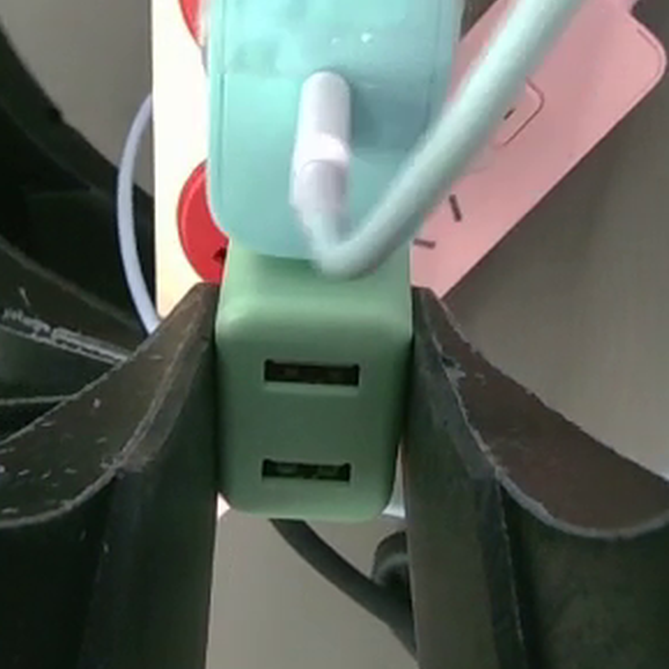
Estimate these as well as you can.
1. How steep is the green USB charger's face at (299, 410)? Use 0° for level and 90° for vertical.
29 deg
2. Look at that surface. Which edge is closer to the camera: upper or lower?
the upper edge
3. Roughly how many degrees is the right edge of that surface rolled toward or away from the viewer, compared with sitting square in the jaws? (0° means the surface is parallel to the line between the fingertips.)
4 deg toward the viewer
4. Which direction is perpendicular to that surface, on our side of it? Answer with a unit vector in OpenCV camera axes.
(-0.07, 0.56, -0.83)
